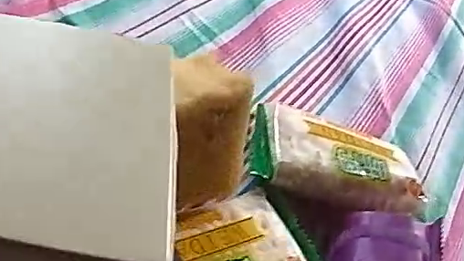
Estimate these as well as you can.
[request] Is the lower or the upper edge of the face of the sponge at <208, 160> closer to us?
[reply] the upper edge
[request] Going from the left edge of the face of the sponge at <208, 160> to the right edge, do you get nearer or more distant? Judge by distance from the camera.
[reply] more distant
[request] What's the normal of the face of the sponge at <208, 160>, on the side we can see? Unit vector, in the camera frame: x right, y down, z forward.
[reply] (0.62, 0.42, -0.66)
